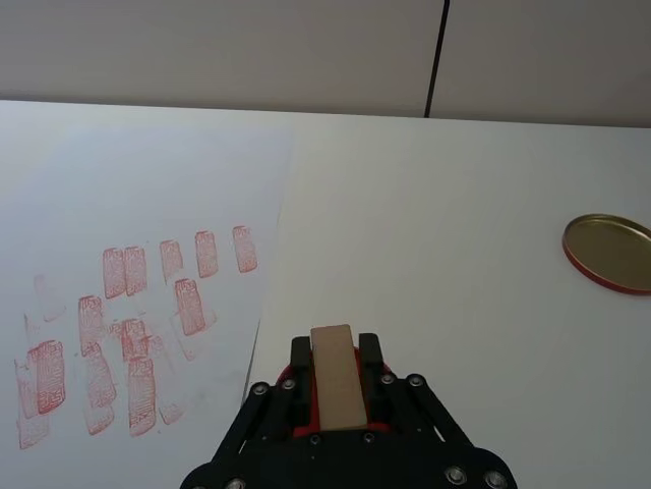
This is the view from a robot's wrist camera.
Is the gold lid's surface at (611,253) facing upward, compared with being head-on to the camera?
Yes
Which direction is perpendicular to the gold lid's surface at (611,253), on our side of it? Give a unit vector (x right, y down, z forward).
(0.04, -0.65, -0.76)
